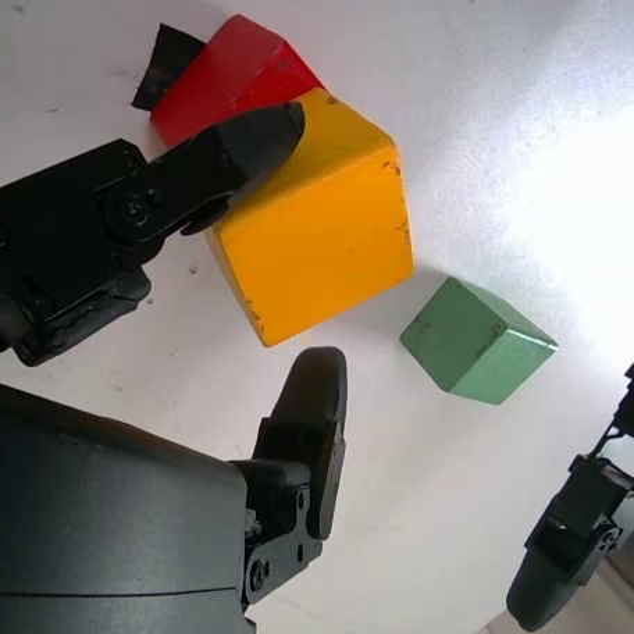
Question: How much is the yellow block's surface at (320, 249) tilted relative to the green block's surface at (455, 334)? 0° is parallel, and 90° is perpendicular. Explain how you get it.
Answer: Normal (right, down, forward): (0.42, 0.57, -0.71)
Other normal: (-0.72, -0.21, -0.67)
Result: 87°.

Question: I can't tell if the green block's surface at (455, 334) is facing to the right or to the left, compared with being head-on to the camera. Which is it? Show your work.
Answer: Normal (right, down, forward): (-0.72, -0.21, -0.67)
Result: To the left.

